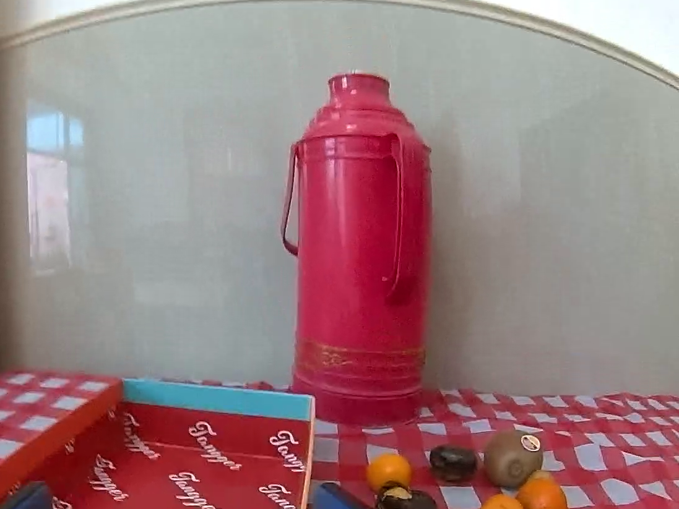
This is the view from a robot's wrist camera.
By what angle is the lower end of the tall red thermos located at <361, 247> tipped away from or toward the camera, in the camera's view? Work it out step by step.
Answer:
Ends: lower <354, 424>; upper <350, 73>
Axis, upper to lower (right, down, forward): (-0.01, 1.00, 0.03)
Result: 1 degree away from the camera
